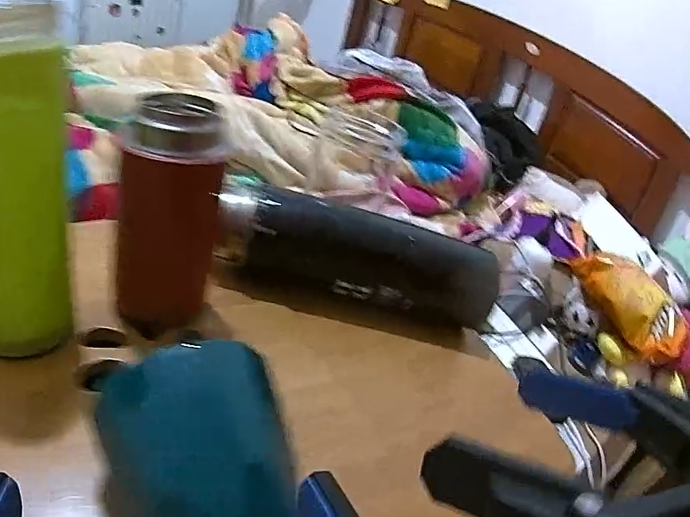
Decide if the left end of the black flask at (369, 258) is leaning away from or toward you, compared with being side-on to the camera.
Toward me
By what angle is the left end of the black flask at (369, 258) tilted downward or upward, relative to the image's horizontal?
18 degrees upward
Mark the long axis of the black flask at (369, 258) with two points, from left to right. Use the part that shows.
(239, 221) and (496, 304)
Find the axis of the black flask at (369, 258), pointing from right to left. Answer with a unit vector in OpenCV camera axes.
(-0.93, -0.27, -0.25)
